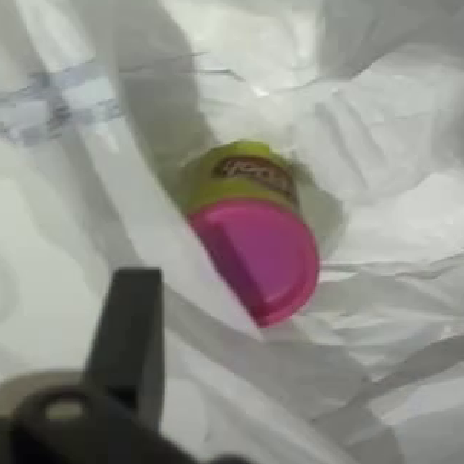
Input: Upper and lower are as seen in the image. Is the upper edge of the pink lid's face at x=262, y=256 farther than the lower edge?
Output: No.
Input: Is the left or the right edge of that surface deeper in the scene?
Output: The right edge.
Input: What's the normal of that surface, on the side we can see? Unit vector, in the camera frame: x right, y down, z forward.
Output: x=0.24, y=0.33, z=-0.91
